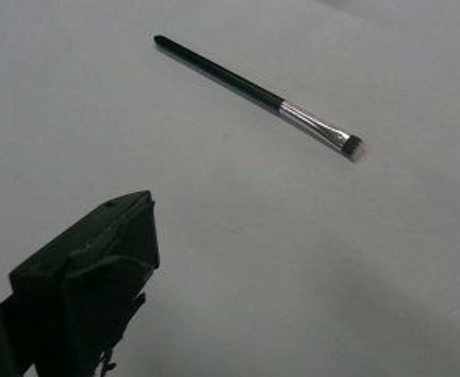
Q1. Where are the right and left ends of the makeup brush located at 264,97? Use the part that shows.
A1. 361,152 and 155,36

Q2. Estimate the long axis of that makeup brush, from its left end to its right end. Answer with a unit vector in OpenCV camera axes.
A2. [0.75, 0.52, -0.41]

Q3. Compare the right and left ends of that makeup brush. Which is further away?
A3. the left end

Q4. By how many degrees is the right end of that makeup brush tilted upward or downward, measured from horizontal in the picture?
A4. downward by 29°

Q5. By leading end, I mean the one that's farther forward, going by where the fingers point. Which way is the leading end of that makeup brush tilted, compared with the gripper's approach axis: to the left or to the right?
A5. to the left

